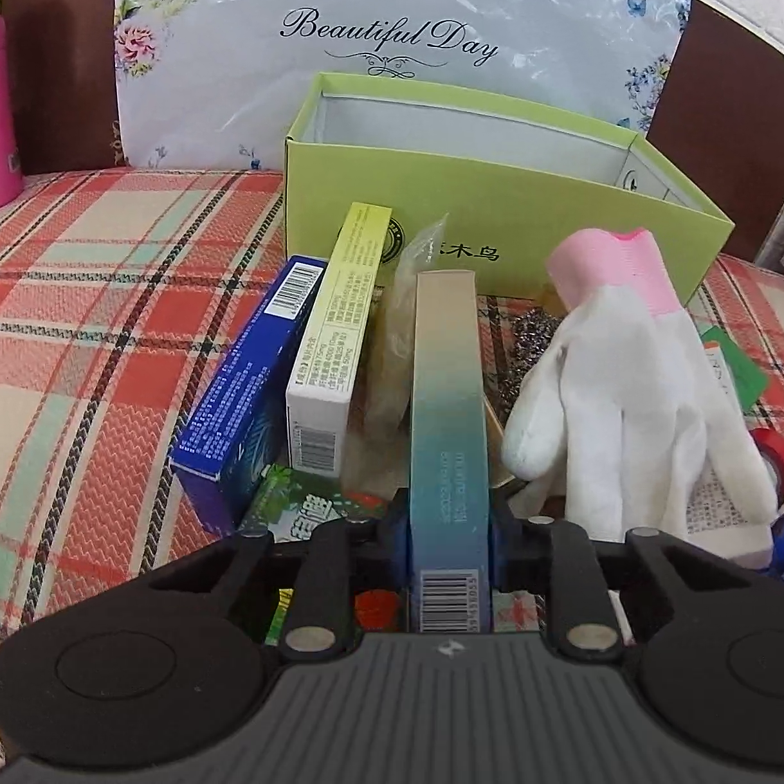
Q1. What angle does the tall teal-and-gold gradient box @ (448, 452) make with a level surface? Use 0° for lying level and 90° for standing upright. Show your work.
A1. Ends: upper (447, 270); lower (450, 632)
Axis, lower to upper (right, down, forward): x=0.06, y=-0.84, z=0.53
Up: x=0.11, y=-0.63, z=-0.77
Result: 8°

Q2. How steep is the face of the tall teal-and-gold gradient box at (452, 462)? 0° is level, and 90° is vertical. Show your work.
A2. Normal (right, down, forward): x=-0.11, y=-0.53, z=-0.84
Up: x=0.11, y=-0.63, z=-0.77
Result: 15°

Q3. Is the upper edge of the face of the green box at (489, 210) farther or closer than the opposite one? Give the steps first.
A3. Normal (right, down, forward): x=0.02, y=0.80, z=-0.60
Result: Closer

